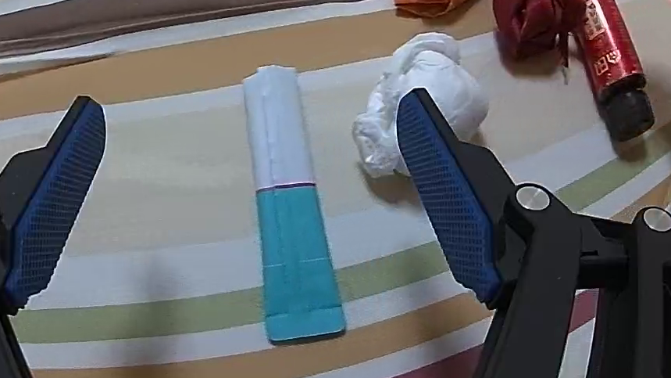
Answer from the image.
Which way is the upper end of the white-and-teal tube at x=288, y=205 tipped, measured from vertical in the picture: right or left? left
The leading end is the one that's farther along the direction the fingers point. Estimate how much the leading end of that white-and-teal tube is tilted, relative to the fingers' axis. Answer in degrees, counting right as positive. -7
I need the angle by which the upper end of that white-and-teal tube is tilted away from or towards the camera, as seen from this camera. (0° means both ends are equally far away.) away from the camera by 14 degrees
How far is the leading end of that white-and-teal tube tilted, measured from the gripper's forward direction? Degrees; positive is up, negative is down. 34
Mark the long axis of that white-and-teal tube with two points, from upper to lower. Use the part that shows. x=267, y=65 and x=309, y=342
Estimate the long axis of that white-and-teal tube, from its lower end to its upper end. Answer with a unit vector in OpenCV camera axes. [-0.19, -0.95, 0.24]
